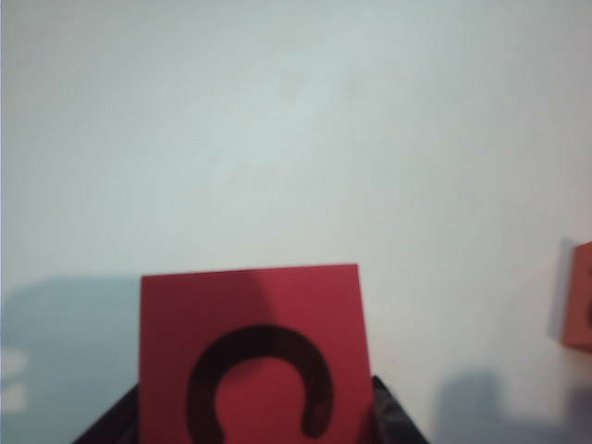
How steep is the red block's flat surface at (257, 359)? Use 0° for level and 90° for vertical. 2°
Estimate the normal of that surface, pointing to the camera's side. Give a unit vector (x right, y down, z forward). [0.09, -0.27, -0.96]
